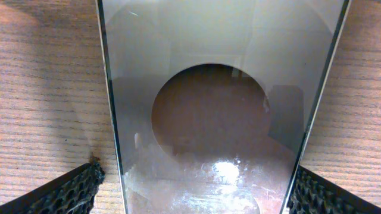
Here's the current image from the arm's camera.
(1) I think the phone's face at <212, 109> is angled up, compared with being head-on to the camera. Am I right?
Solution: no
